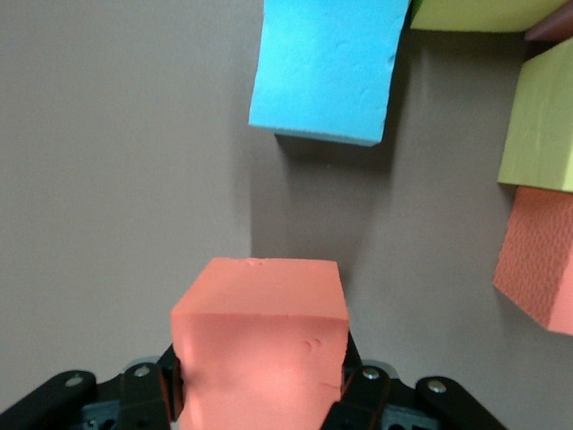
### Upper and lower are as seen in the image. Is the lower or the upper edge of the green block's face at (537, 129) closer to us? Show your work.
Normal (right, down, forward): x=-0.98, y=-0.13, z=0.14
Result: The lower edge

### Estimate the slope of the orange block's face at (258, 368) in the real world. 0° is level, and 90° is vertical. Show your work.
Normal (right, down, forward): x=-0.03, y=0.19, z=-0.98
Up: x=-0.16, y=0.16, z=-0.97
Result: 8 degrees

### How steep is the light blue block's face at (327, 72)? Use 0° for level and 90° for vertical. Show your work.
Normal (right, down, forward): x=-0.10, y=0.07, z=-0.99
Up: x=-0.16, y=0.16, z=-0.97
Result: 6 degrees

